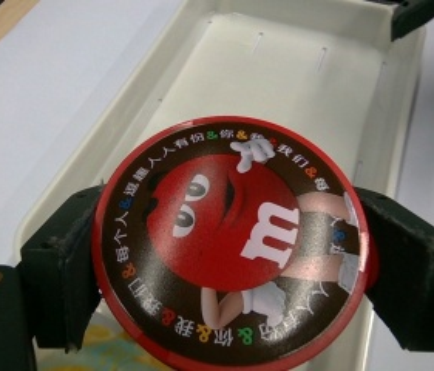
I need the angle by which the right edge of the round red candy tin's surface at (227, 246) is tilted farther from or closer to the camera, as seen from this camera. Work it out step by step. Normal (right, down, forward): [0.05, -0.41, -0.91]
Result: farther by 5°
